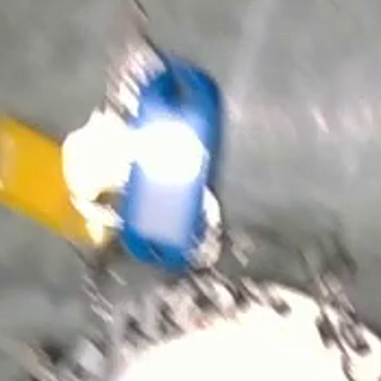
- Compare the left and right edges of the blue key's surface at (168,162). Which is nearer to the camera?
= right
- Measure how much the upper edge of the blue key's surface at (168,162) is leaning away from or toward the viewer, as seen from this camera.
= away by 5 deg
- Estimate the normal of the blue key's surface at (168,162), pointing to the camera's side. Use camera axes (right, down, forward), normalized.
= (-0.56, -0.05, -0.83)
